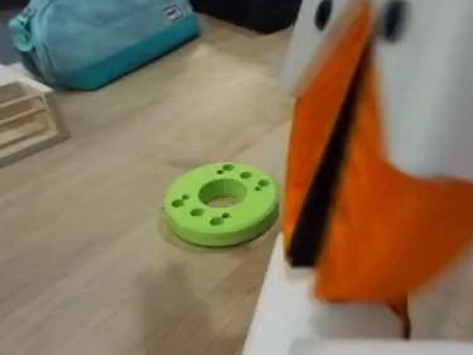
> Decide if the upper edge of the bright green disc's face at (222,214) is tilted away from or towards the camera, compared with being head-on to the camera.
away from the camera
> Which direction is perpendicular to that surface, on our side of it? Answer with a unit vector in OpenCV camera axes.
[-0.07, -0.78, -0.63]
